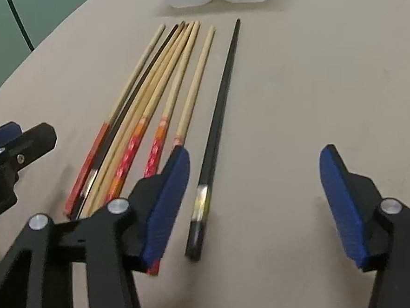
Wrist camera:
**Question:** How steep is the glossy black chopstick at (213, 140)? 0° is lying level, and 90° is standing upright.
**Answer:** 0°.

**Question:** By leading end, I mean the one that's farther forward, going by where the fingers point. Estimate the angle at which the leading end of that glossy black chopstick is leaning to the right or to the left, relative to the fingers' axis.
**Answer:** 3° right.

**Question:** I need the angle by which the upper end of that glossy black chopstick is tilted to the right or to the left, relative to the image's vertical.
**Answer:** 11° right.

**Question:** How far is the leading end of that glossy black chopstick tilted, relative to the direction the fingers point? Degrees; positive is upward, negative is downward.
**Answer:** 25

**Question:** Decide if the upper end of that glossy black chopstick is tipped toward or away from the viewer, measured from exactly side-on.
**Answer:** Away.

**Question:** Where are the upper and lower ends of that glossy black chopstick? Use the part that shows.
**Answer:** (239, 19) and (192, 260)

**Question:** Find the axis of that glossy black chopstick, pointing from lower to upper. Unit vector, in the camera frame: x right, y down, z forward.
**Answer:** x=0.17, y=-0.81, z=0.56

